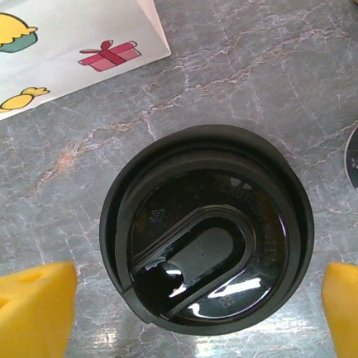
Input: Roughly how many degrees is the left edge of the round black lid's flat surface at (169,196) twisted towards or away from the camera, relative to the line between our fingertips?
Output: away from the camera by 1°
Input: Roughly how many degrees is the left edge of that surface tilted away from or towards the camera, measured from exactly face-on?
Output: away from the camera by 7°
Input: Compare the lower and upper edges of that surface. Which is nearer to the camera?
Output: the upper edge
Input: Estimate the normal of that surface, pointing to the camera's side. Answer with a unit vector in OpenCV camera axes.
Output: x=-0.08, y=0.24, z=-0.97
